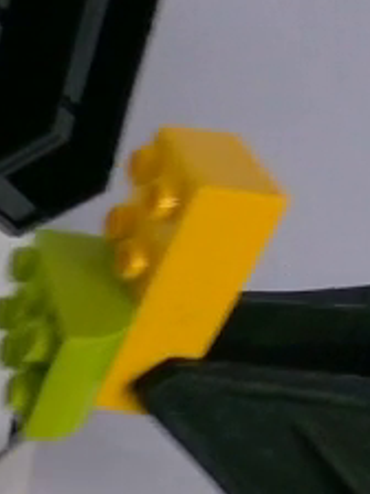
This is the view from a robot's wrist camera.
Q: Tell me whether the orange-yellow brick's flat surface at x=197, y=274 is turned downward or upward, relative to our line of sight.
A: Downward
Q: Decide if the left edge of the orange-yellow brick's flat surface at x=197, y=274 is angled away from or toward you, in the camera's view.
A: Toward me
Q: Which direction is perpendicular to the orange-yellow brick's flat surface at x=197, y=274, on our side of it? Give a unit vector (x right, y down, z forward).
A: x=0.37, y=0.54, z=-0.76
